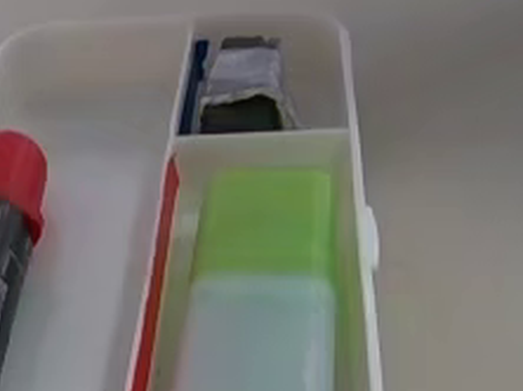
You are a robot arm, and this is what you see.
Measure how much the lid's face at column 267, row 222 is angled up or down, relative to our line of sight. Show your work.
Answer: Normal (right, down, forward): [0.01, -0.86, -0.51]
Result: 58 degrees up
